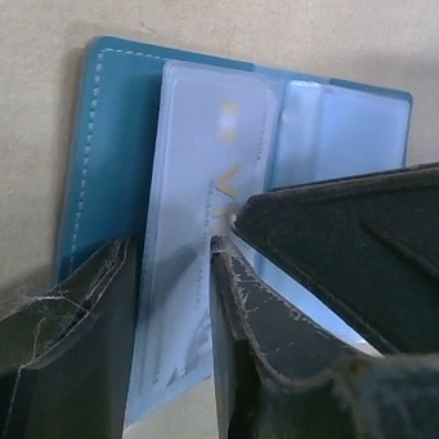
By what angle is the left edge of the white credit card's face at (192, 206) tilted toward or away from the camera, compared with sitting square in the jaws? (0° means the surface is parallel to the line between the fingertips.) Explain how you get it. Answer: Normal (right, down, forward): (0.69, 0.23, -0.69)
Line between the fingertips: (1.00, 0.00, 0.04)
Result: toward the camera by 41°
